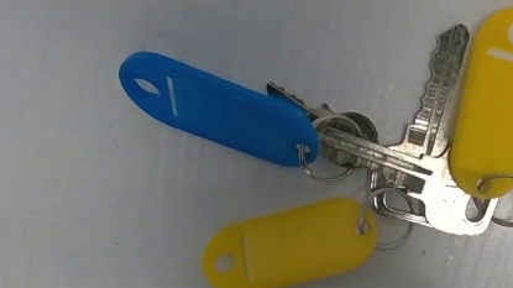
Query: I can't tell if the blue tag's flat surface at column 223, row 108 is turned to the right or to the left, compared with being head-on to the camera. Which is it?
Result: Left.
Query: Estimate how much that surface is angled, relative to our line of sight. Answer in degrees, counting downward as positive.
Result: 38
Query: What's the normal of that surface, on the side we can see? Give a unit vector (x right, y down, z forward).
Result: [-0.33, 0.62, -0.72]
